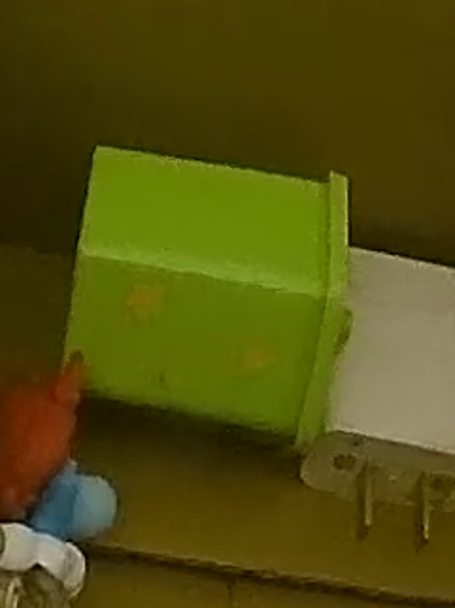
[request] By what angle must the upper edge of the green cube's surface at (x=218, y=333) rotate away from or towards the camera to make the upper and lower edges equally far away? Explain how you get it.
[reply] Normal (right, down, forward): (-0.01, 0.41, -0.91)
Result: Turn it 25° away from the camera
